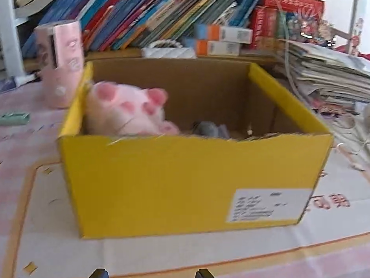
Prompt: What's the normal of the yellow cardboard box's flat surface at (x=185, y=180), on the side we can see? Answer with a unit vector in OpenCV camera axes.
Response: [0.18, 0.52, -0.83]

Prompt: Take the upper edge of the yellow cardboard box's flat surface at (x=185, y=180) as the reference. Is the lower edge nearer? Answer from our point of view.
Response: No.

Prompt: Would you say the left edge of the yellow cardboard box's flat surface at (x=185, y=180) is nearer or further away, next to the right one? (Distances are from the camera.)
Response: Nearer.

